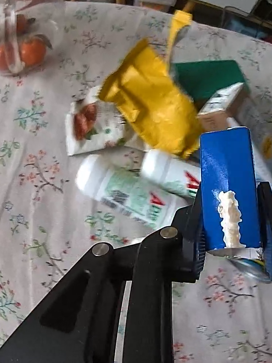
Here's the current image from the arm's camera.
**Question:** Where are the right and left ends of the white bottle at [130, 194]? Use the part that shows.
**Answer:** [183, 220] and [80, 164]

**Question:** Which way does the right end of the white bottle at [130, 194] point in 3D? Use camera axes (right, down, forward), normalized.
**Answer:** x=0.89, y=0.46, z=-0.02

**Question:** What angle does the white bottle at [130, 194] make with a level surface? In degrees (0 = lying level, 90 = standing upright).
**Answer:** 3°.

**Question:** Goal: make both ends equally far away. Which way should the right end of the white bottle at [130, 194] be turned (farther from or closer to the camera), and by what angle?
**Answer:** Turn it farther from the camera by 1°.

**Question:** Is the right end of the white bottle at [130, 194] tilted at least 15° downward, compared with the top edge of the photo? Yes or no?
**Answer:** Yes.

